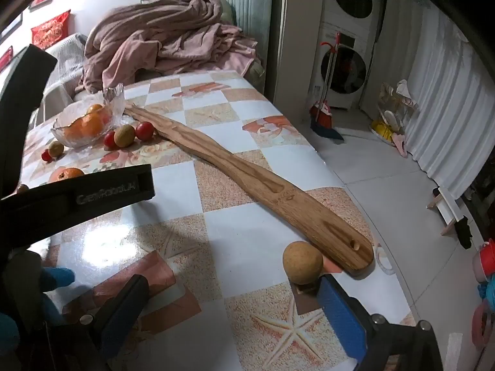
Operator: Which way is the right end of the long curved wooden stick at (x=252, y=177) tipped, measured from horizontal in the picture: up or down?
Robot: down
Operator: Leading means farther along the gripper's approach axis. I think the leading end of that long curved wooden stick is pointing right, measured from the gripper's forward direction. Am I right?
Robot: nope
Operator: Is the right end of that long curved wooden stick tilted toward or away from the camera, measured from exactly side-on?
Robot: toward the camera
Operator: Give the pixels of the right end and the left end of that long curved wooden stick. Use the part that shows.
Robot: (x=369, y=265) and (x=126, y=105)
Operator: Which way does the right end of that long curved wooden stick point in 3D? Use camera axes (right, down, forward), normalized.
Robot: [0.74, 0.51, -0.44]
